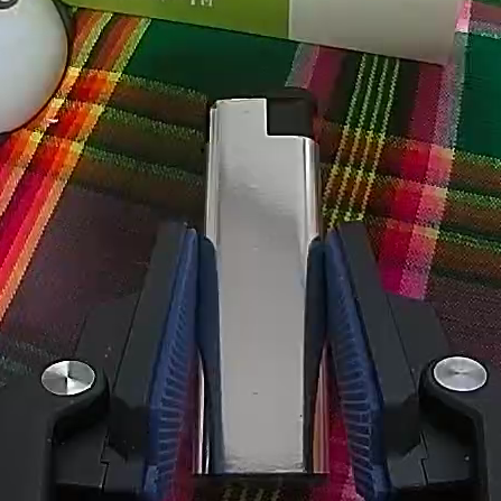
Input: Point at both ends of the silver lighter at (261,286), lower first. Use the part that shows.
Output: (262,478) and (259,92)
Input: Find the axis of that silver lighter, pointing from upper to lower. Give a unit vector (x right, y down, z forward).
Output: [0.00, 0.94, -0.34]
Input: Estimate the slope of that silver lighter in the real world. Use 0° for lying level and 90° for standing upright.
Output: 3°
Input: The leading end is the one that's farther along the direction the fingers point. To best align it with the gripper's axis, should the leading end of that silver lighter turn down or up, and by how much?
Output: turn it 40° down
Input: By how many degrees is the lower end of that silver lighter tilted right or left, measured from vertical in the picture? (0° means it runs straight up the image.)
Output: 0°
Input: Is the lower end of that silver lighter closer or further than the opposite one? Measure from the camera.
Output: closer
